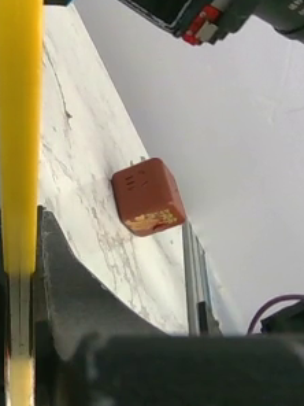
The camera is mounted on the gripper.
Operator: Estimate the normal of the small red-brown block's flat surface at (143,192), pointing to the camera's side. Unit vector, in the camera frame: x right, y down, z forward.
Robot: [-0.27, -0.35, -0.90]
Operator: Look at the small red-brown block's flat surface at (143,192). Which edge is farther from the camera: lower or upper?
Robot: upper
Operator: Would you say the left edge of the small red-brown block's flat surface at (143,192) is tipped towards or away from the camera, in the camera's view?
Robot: away
